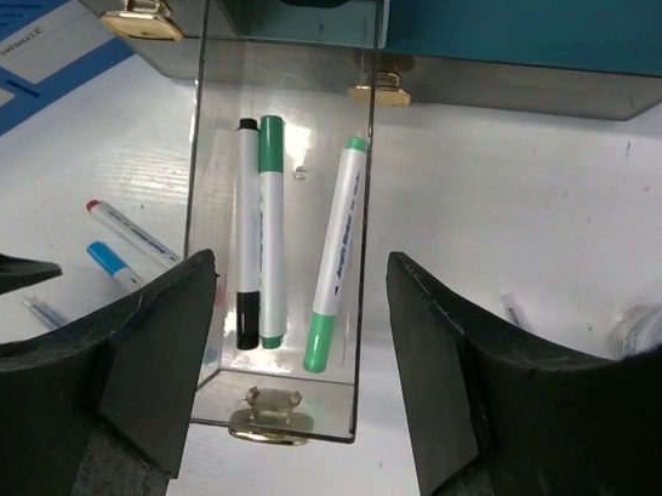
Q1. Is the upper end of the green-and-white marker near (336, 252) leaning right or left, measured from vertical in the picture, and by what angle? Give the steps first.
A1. Ends: upper (358, 138); lower (313, 372)
Result: 11 deg right

